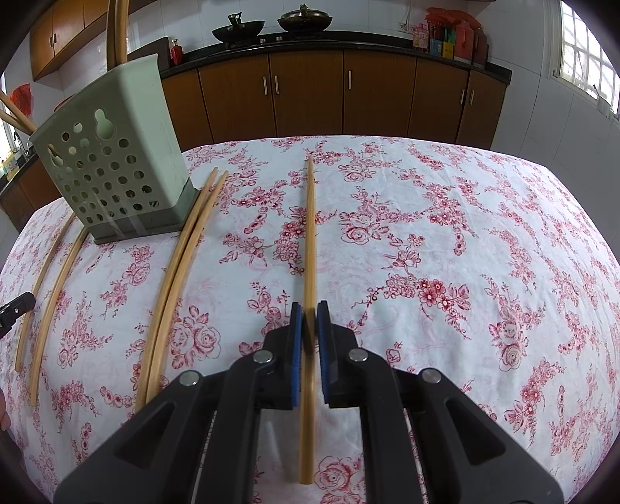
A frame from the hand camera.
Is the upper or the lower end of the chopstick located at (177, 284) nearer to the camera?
lower

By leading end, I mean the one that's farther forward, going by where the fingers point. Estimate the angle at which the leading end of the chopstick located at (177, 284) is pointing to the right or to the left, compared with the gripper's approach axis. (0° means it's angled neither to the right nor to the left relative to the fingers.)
0°

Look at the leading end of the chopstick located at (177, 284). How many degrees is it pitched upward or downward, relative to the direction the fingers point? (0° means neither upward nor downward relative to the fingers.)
36° up

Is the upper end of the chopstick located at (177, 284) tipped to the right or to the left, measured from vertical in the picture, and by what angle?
18° right

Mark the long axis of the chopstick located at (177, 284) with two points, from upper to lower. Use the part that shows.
(226, 170) and (150, 403)

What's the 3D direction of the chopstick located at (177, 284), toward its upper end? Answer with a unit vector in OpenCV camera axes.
(0.00, -0.77, 0.64)

